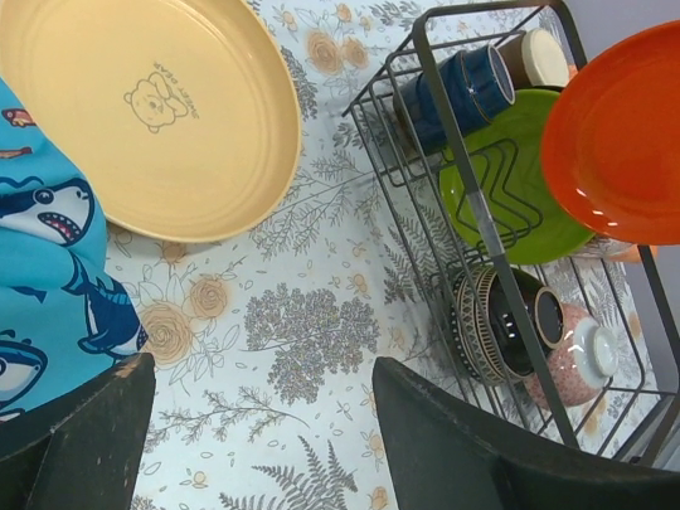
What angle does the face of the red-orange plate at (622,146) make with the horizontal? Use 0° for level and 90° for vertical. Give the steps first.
Normal (right, down, forward): (-0.37, 0.45, -0.81)
Up: (0.67, -0.21, -0.71)
Result: 77°.
